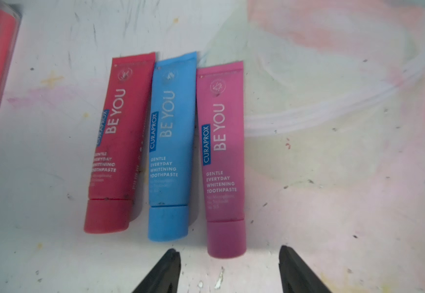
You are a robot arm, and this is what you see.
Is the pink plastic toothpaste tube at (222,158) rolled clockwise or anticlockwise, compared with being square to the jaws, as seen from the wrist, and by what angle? Anticlockwise by 3 degrees
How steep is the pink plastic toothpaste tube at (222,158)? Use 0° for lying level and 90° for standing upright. 8 degrees
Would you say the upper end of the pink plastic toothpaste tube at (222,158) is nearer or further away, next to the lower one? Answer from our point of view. Further away
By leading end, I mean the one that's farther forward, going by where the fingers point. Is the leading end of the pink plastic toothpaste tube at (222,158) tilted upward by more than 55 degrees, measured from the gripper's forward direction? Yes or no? No
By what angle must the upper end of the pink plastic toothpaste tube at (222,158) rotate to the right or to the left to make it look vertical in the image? Turn it to the right by 2 degrees
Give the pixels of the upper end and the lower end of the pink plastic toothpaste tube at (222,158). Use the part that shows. (219,62) and (225,258)
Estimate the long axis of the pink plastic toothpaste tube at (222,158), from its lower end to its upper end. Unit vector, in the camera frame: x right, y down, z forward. x=-0.01, y=-0.94, z=0.33
